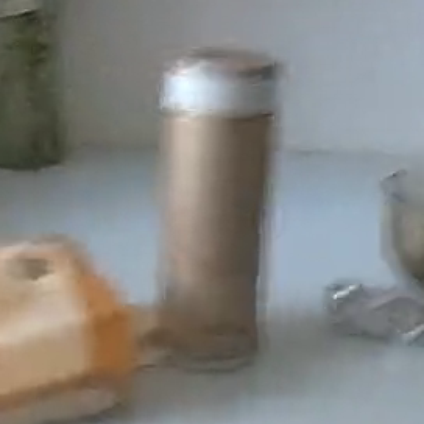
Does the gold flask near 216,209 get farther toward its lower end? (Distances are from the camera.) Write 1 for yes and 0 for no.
1
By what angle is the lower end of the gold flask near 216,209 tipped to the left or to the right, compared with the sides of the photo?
left by 3°
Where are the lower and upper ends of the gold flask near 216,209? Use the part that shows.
209,369 and 226,49
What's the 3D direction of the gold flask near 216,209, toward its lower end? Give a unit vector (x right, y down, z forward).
(-0.04, 0.96, 0.29)
